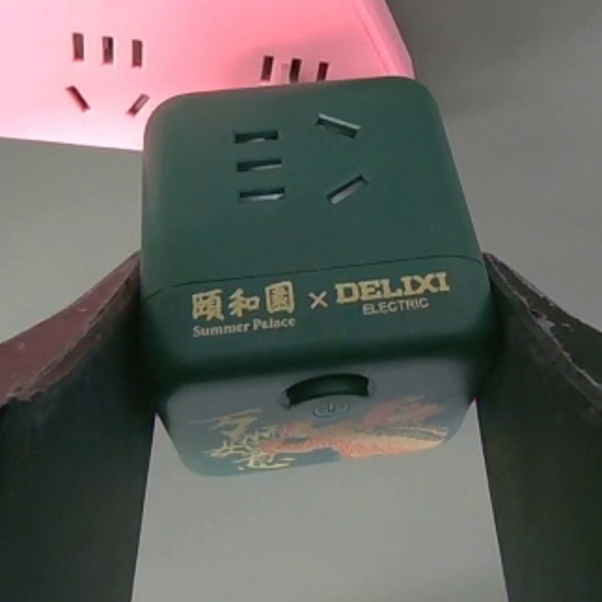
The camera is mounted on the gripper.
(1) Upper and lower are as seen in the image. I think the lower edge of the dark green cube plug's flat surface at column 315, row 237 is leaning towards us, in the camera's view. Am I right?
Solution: Yes
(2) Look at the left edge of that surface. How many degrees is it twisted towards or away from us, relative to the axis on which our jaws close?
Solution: 1° towards
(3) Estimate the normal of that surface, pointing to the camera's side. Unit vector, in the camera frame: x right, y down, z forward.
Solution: [-0.01, -0.42, -0.91]
